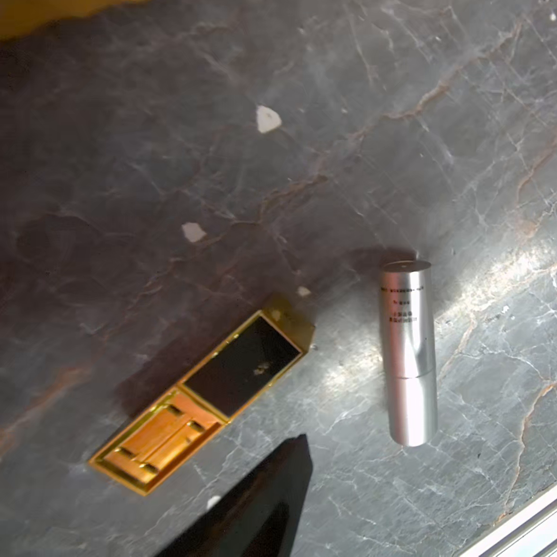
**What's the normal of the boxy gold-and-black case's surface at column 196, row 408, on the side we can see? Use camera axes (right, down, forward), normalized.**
x=-0.21, y=0.27, z=-0.94

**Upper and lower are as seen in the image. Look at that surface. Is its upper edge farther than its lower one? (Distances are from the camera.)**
No

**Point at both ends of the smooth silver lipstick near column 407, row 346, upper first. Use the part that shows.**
column 400, row 255 and column 415, row 447

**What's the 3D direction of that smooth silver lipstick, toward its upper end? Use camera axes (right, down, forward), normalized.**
x=-0.16, y=-0.97, z=-0.21

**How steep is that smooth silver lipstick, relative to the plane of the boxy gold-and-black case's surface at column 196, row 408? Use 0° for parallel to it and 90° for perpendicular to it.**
2°

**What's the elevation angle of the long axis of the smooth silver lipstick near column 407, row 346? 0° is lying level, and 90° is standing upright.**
0°

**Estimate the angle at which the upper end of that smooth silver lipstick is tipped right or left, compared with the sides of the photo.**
5° left

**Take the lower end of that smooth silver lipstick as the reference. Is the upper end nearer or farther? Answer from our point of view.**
Nearer

